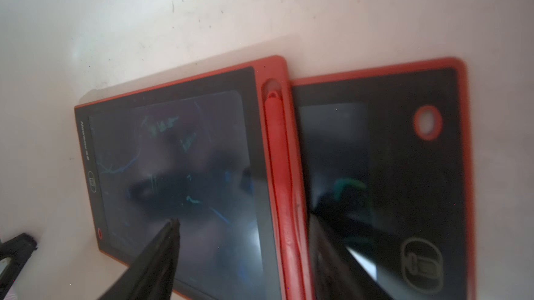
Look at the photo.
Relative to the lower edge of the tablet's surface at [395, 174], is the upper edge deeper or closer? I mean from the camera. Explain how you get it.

Normal (right, down, forward): x=-0.39, y=0.28, z=-0.88
Result: closer

